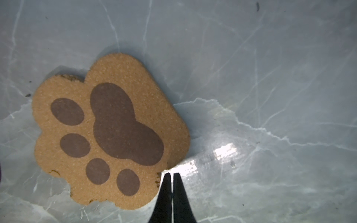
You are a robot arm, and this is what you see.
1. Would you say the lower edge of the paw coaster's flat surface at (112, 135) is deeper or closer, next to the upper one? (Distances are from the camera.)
deeper
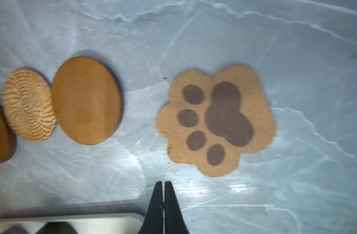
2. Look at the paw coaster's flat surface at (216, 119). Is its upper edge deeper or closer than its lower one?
closer
